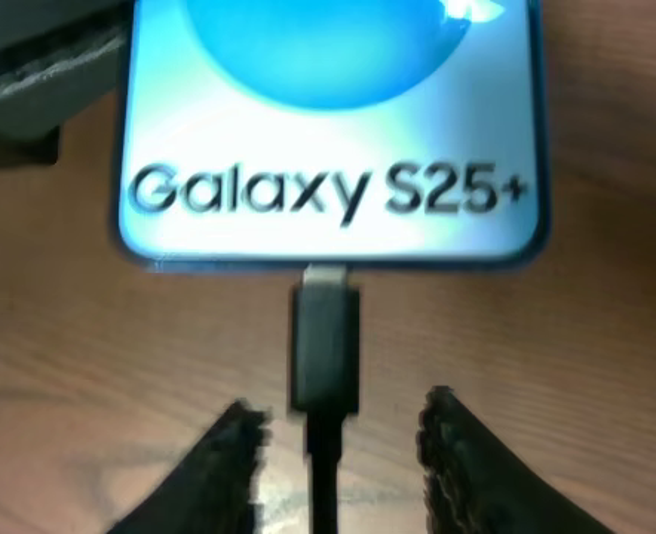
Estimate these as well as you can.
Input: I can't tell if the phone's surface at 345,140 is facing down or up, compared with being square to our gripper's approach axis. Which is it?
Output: up
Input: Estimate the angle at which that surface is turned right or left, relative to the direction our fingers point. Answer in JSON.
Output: {"direction": "left", "degrees": 5}
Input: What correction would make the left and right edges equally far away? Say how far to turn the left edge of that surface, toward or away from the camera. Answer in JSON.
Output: {"turn": "toward", "degrees": 3}
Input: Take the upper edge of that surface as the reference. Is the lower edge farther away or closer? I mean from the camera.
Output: closer
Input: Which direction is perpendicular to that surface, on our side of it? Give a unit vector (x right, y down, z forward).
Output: [-0.08, -0.10, -0.99]
